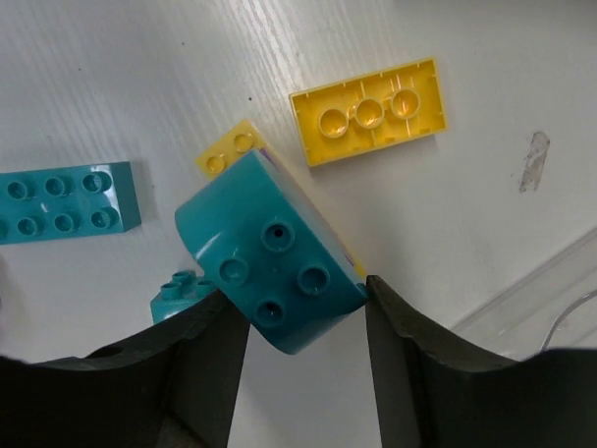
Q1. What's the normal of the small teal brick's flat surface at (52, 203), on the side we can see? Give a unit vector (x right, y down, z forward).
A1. [0.01, 0.21, -0.98]

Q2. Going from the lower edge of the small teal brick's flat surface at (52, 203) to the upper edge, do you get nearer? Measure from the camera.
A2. Yes

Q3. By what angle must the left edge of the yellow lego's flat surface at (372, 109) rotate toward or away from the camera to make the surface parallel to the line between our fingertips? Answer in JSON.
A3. {"turn": "away", "degrees": 4}

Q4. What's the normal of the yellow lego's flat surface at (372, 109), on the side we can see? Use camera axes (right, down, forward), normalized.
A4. [-0.01, 0.20, -0.98]

